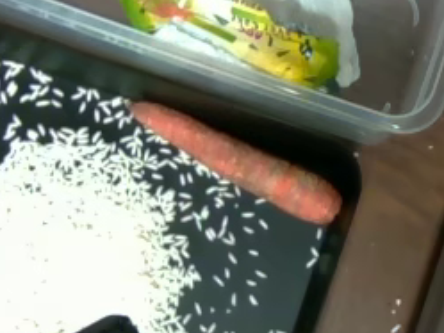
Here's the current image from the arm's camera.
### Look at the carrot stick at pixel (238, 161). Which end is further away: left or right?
the left end

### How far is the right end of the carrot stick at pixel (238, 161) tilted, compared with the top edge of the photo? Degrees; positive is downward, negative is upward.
28

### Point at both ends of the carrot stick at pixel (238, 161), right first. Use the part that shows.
(336, 214) and (132, 104)

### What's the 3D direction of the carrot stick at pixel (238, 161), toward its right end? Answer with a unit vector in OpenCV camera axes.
x=0.82, y=0.47, z=-0.32

